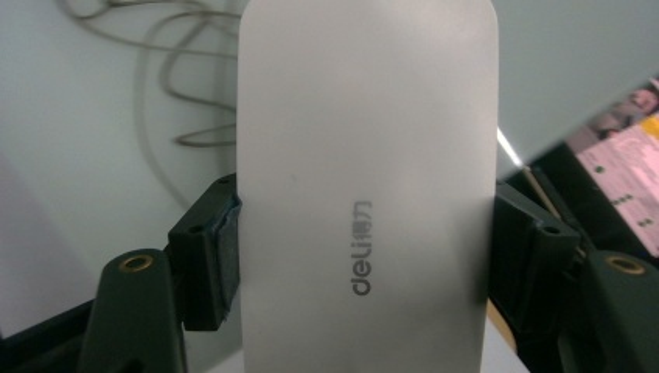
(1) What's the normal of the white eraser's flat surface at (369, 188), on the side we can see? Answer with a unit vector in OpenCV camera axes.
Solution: (-0.03, 0.10, -0.99)
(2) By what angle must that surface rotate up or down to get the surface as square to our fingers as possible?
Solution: turn it down by 12°
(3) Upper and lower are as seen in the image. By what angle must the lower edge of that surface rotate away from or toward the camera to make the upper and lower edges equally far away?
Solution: turn it toward the camera by 6°
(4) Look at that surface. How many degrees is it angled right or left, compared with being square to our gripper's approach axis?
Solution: left by 2°
